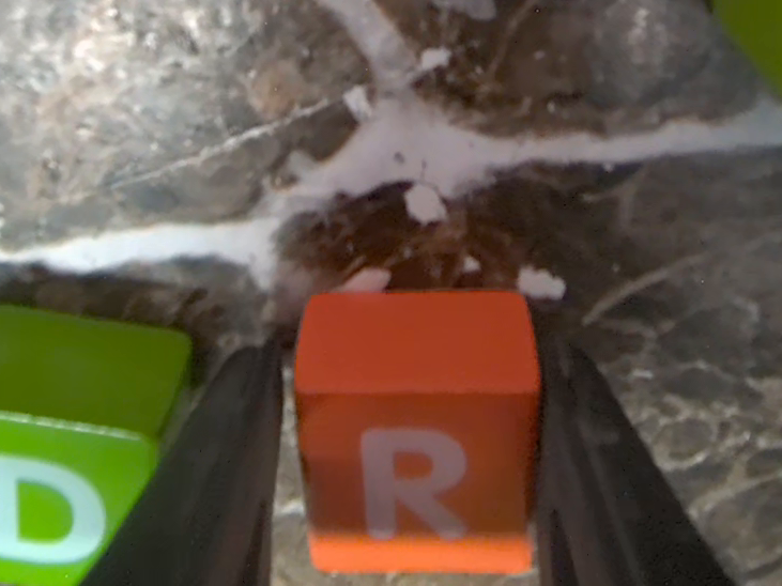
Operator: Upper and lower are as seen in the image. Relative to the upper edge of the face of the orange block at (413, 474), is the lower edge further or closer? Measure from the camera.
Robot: further
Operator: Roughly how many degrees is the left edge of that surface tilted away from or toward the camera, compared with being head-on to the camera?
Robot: away from the camera by 2 degrees
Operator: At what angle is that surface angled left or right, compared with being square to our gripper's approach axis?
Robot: left by 2 degrees
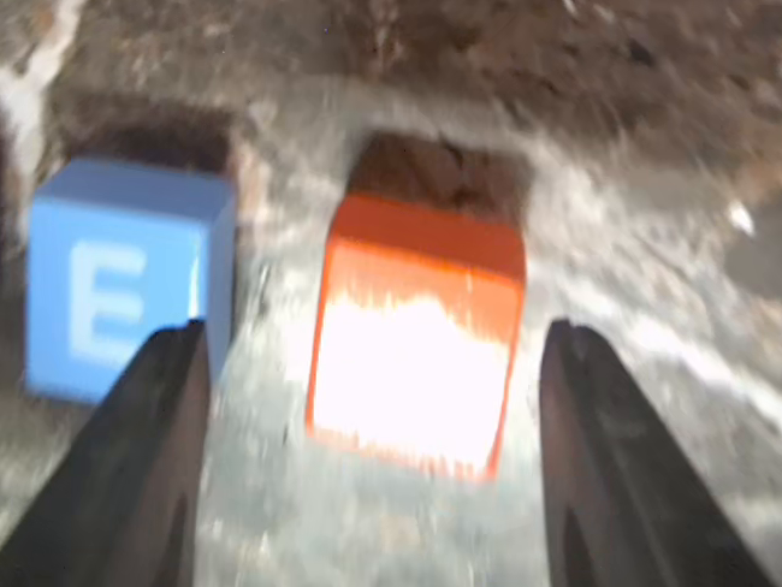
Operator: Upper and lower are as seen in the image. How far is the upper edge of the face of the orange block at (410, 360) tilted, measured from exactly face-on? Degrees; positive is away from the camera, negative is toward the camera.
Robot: -34
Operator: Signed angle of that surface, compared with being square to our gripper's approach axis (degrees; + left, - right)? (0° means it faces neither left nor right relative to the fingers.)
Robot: 10
